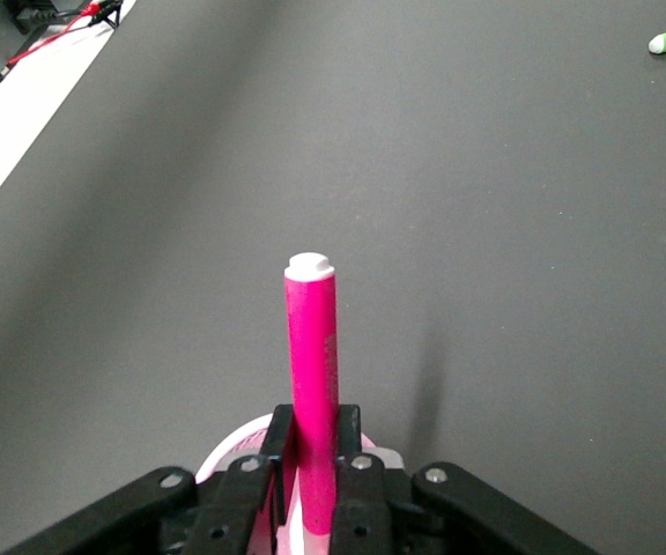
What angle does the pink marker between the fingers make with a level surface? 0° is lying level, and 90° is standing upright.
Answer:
45°
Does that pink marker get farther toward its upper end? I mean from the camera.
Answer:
no
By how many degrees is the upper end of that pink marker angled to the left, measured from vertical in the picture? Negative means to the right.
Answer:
2
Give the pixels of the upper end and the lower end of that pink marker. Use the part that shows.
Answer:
(311,252) and (319,537)
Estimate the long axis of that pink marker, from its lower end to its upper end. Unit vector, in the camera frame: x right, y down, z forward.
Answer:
(-0.01, -0.97, -0.25)
